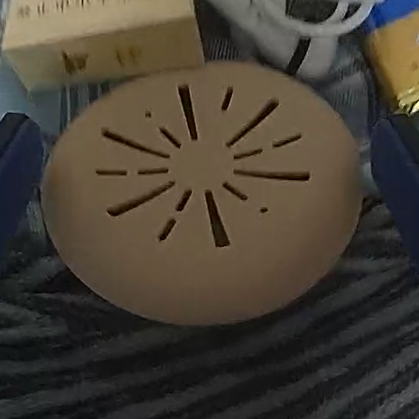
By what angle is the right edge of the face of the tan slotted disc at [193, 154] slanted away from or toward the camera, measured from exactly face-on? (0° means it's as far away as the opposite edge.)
7° toward the camera.

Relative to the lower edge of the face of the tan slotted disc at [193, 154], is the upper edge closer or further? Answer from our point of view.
Further.

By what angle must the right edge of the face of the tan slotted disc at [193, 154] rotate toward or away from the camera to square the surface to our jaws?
Turn it 5° away from the camera.

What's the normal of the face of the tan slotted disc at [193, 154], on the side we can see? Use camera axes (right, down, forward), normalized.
x=-0.07, y=-0.47, z=-0.88

